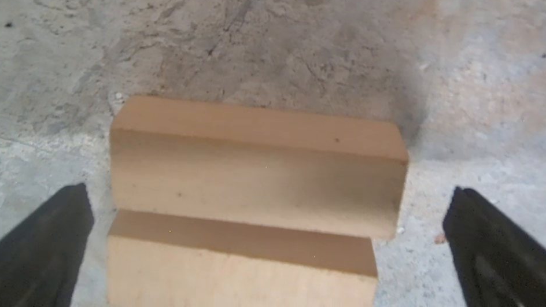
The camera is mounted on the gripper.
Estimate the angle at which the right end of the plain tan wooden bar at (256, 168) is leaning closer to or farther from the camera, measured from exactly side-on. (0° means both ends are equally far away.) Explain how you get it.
Ends: right (408, 190); left (106, 146)
Axis, left to right (right, down, forward): x=0.99, y=0.12, z=0.01
Result: closer to the camera by 2 degrees
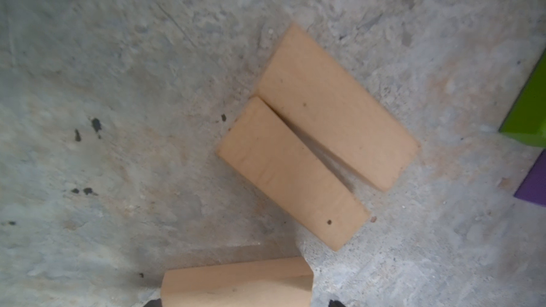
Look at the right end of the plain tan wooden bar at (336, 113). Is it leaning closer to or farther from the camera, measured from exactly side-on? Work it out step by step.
Ends: right (407, 174); left (270, 57)
Axis, left to right (right, down, forward): x=0.80, y=0.50, z=0.33
Result: farther from the camera
